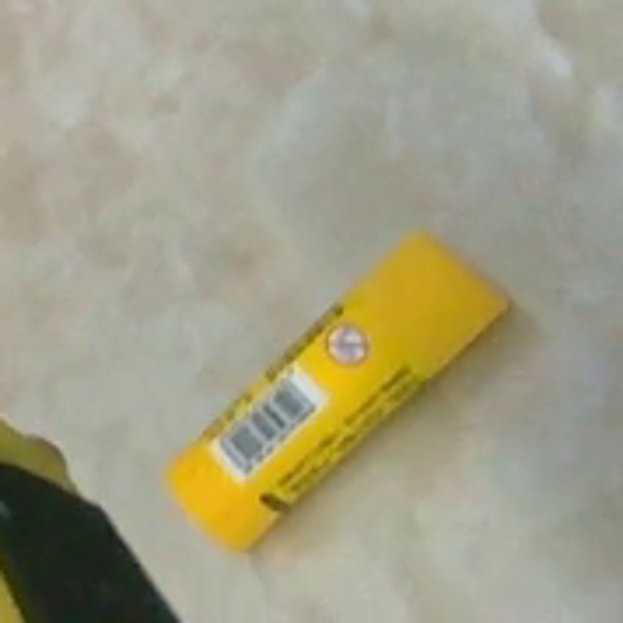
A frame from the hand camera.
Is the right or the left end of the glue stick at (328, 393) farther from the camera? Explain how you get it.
Ends: right (466, 266); left (192, 517)
Axis, left to right (right, down, forward): x=0.69, y=-0.71, z=-0.14
Result: the left end
